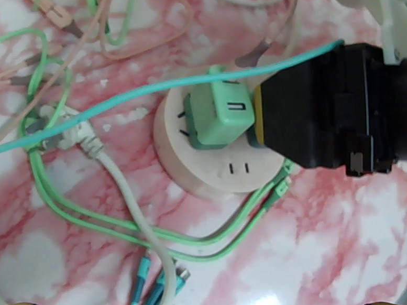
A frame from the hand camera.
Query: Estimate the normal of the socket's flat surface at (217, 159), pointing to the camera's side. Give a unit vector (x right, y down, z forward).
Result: x=0.38, y=-0.28, z=-0.88
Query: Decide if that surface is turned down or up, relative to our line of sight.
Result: up
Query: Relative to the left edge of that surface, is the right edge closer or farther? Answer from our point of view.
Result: farther
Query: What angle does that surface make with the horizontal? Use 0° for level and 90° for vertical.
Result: 2 degrees
